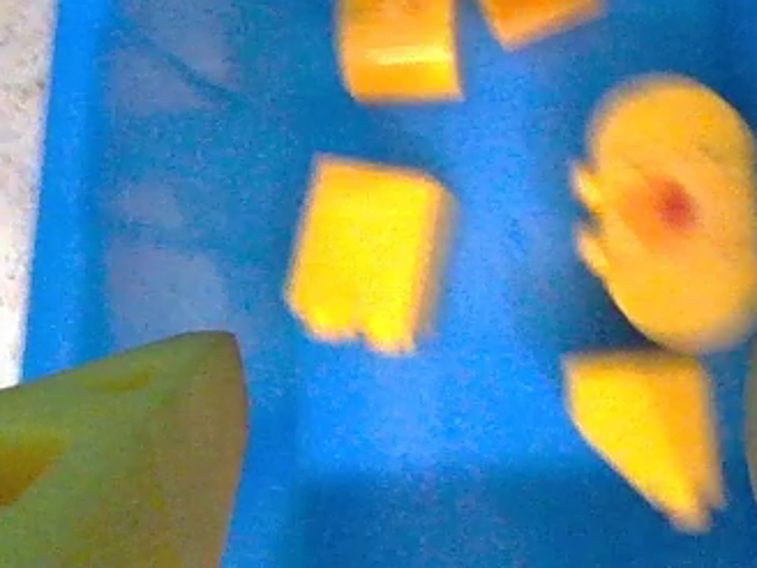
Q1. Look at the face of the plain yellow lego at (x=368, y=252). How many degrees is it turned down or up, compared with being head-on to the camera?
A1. 4 deg up.

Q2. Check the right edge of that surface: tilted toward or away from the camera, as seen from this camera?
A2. Toward the camera.

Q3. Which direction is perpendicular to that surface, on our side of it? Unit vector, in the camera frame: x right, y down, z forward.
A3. [-0.24, -0.03, -0.97]

